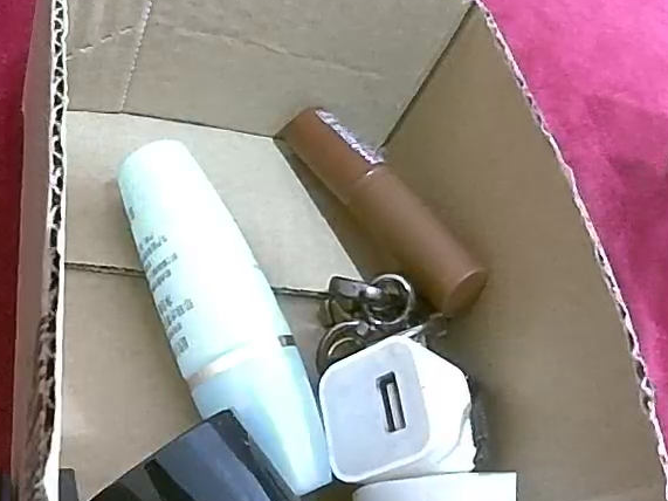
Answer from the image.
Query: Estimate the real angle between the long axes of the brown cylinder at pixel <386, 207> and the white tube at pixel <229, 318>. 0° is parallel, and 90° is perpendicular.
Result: 15 degrees
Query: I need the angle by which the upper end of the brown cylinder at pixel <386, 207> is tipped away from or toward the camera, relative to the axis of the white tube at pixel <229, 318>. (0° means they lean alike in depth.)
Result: away by 12 degrees
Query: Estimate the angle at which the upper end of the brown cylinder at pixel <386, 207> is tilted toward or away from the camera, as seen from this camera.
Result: away by 29 degrees
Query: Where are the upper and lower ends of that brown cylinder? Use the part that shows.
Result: <297, 114> and <469, 305>
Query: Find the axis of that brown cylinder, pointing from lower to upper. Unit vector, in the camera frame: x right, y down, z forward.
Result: (-0.57, -0.67, 0.47)
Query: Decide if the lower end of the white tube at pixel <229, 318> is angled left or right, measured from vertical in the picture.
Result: right
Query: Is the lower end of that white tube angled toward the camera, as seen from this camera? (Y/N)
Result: Y
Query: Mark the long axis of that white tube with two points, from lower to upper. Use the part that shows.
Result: <314, 489> and <136, 150>
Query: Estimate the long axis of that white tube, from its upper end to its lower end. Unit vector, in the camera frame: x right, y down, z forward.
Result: (0.51, 0.82, -0.26)
